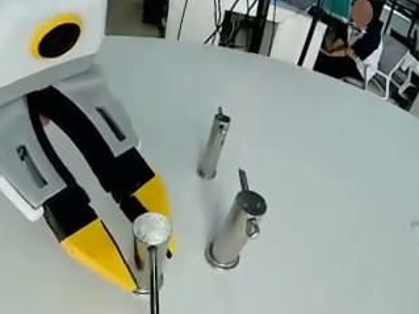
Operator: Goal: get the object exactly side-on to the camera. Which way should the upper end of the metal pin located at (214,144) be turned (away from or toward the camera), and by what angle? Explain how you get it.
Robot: Ends: upper (225,109); lower (203,178)
Axis, lower to upper (right, down, forward): [0.25, -0.74, -0.63]
Result: turn it 37° away from the camera
